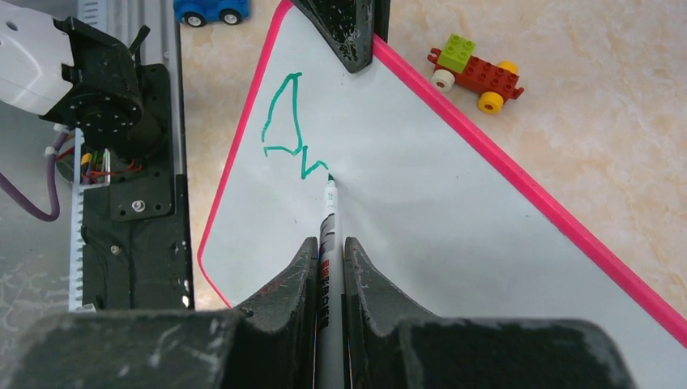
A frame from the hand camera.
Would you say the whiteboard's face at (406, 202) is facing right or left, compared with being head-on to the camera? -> left
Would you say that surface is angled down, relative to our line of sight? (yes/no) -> yes
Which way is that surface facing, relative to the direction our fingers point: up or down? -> up
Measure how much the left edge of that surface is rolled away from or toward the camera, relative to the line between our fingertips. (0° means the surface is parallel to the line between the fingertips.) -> 39 degrees away from the camera
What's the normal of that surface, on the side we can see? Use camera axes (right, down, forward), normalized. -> (-0.62, 0.39, -0.68)
